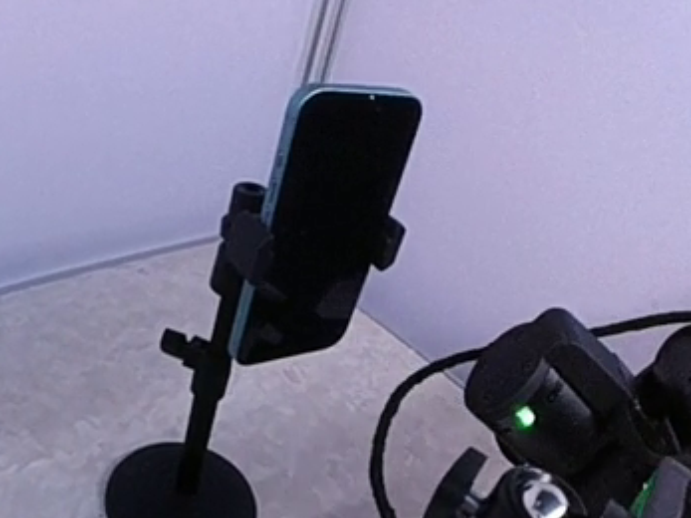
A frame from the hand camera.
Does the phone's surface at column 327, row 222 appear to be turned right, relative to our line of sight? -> yes
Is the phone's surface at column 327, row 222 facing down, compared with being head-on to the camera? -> yes
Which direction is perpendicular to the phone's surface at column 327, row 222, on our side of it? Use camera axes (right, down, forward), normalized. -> x=0.58, y=0.54, z=-0.60
